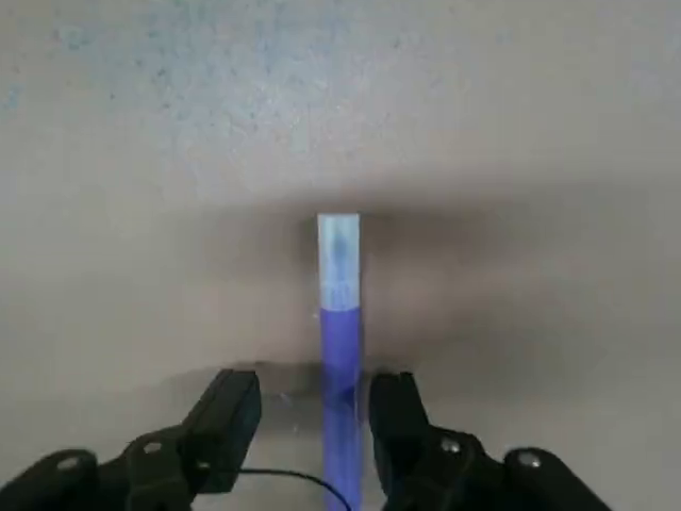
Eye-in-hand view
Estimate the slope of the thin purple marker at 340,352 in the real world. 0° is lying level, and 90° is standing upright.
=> 2 deg
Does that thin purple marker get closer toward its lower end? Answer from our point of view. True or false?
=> false
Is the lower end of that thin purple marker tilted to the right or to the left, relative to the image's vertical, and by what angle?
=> 1 deg right
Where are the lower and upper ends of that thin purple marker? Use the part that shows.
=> 342,510 and 338,214
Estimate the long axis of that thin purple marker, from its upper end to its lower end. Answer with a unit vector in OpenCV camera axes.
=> [0.01, 0.99, 0.16]
